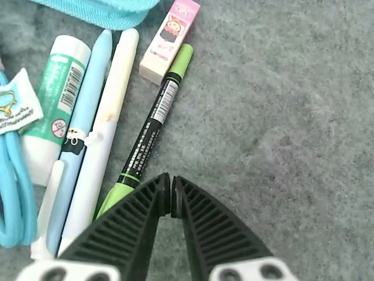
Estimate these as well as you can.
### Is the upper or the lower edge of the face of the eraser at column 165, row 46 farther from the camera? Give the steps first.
Normal (right, down, forward): (0.23, -0.23, -0.95)
Result: upper

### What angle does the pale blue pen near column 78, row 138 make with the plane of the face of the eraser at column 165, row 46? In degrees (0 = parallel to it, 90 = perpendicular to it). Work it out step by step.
Ends: upper column 107, row 29; lower column 47, row 255
Axis, lower to upper (right, down, forward): (0.13, -0.95, 0.29)
Other normal: (0.23, -0.23, -0.95)
Result: 1 degree

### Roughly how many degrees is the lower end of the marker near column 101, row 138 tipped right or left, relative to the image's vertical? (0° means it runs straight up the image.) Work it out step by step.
Ends: lower column 69, row 256; upper column 132, row 27
Result: 15 degrees left

